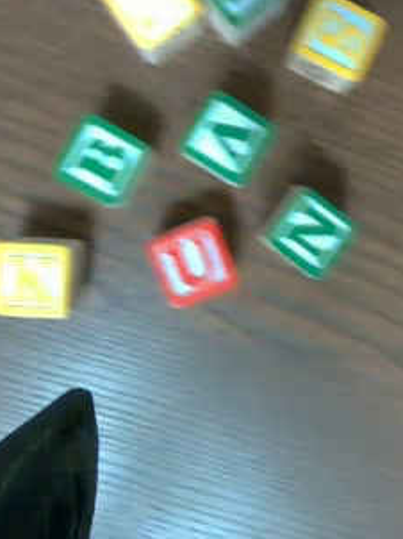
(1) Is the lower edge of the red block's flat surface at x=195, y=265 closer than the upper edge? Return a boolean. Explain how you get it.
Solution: Normal (right, down, forward): (-0.02, 0.15, -0.99)
Result: false
